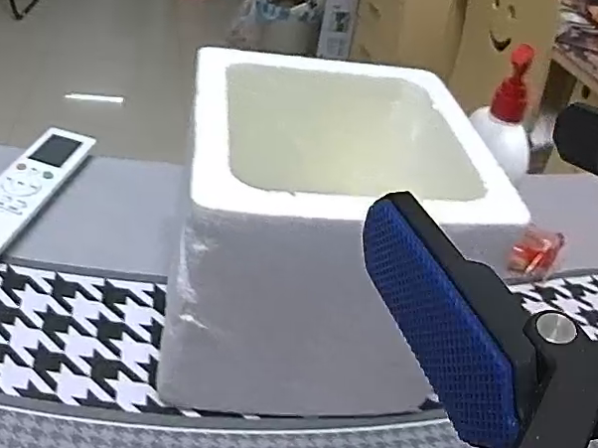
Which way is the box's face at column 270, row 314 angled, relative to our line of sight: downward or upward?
down
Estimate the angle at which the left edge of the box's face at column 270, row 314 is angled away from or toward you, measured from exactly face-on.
toward by 5°
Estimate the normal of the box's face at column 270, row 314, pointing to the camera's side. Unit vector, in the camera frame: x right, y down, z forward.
[0.11, 0.63, -0.76]
